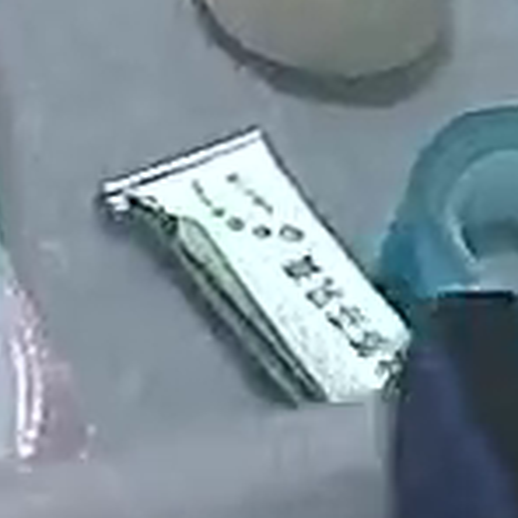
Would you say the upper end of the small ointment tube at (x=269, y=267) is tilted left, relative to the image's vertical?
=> Yes
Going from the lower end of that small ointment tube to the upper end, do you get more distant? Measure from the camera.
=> Yes
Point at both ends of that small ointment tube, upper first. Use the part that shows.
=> (x=161, y=137) and (x=376, y=397)
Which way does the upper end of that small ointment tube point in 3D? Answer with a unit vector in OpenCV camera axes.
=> x=-0.60, y=-0.73, z=0.31
